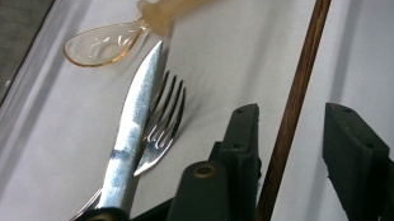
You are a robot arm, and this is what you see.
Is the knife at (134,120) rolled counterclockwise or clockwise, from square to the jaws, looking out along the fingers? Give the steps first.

Ends: upper (158,40); lower (108,208)
Axis, lower to upper (right, down, forward): x=0.21, y=-0.95, z=0.24
Fingers: x=0.24, y=-0.33, z=0.91
Result: CW.

